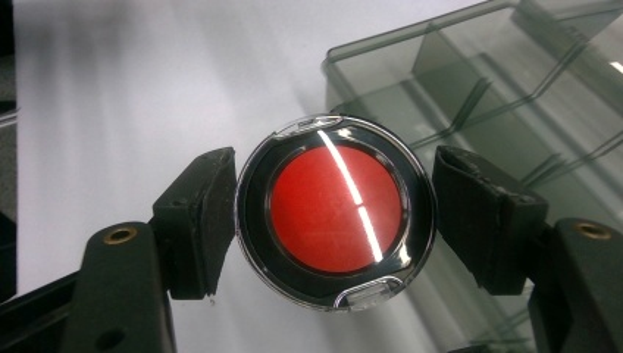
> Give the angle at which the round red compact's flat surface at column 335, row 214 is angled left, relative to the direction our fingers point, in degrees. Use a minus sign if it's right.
2
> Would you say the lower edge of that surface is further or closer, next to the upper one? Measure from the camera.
Closer.
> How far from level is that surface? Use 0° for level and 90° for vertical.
12 deg.
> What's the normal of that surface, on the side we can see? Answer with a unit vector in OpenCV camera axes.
[-0.02, -0.28, -0.96]
